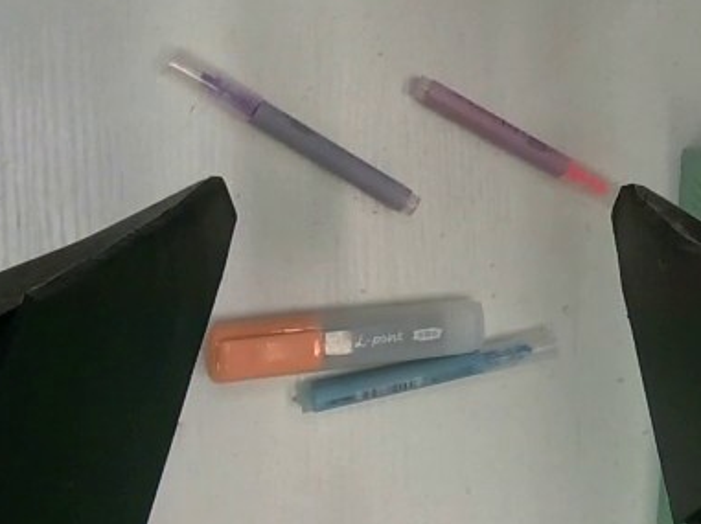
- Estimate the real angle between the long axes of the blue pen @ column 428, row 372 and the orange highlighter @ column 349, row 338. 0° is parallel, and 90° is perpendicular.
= 5 degrees
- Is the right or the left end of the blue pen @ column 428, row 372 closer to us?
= the left end
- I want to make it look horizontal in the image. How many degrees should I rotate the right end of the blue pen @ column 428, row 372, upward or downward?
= turn it downward by 13 degrees
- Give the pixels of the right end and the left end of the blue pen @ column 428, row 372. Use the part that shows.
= column 556, row 342 and column 296, row 403
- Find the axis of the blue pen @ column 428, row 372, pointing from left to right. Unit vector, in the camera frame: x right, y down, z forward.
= (0.96, -0.15, 0.23)
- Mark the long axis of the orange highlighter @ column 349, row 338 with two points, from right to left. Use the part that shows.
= column 483, row 321 and column 206, row 357
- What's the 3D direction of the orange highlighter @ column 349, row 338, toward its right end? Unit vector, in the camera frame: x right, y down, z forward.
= (0.96, -0.07, 0.26)
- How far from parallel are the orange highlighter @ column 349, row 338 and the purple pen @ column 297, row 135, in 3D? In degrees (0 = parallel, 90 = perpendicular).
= 34 degrees
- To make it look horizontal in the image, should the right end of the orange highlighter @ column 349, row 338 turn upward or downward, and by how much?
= turn it downward by 7 degrees
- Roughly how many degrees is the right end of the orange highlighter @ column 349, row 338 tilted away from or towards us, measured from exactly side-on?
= away from us by 15 degrees
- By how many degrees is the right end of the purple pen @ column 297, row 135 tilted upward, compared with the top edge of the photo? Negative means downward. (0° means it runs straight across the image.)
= -32
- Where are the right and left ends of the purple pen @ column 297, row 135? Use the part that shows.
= column 416, row 208 and column 170, row 57
